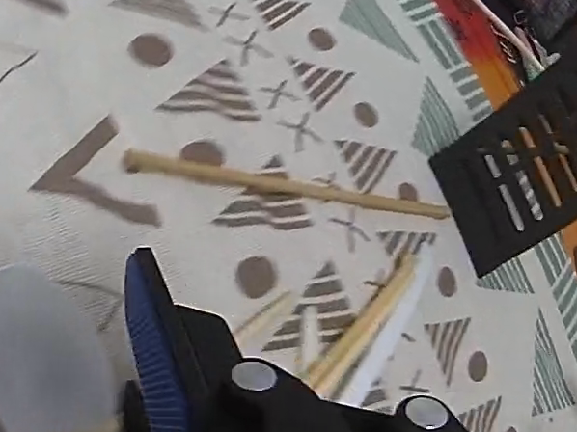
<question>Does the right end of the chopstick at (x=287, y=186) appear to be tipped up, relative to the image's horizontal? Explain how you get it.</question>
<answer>Ends: right (x=450, y=213); left (x=122, y=157)
Result: nope</answer>
